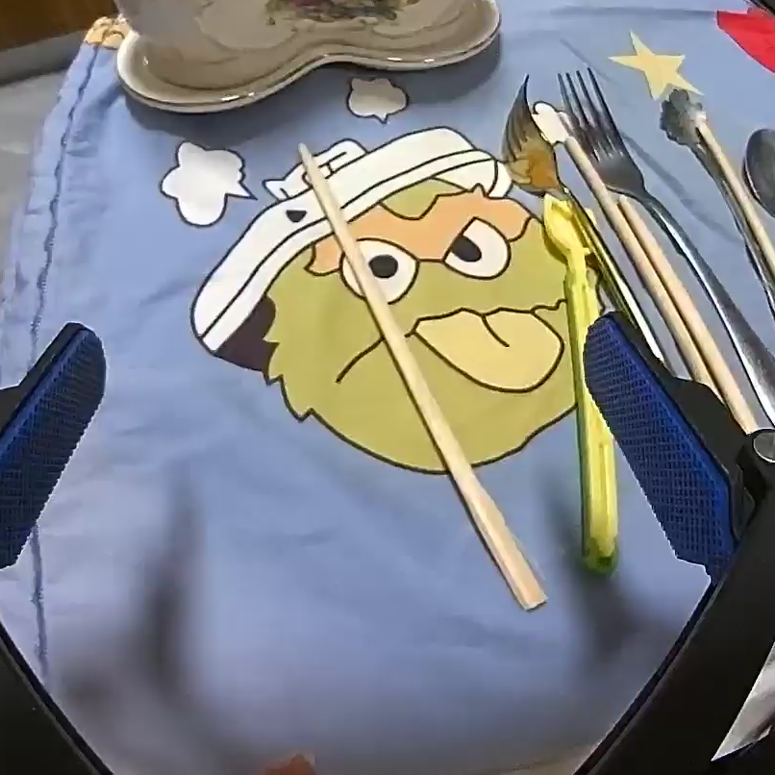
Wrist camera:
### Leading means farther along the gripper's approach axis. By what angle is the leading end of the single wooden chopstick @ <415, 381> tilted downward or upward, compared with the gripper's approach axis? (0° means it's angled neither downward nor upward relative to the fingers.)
upward by 27 degrees

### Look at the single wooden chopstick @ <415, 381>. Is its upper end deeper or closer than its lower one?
deeper

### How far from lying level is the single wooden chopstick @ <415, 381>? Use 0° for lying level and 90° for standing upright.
2 degrees

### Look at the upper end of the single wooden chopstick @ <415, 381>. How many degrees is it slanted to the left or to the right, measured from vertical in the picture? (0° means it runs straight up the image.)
to the left by 27 degrees

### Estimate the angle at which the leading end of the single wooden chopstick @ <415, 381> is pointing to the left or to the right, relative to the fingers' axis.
to the left by 22 degrees

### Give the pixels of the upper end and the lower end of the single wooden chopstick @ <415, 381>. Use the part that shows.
<300, 146> and <533, 609>

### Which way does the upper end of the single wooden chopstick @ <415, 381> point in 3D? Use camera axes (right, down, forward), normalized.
[-0.39, -0.84, 0.38]

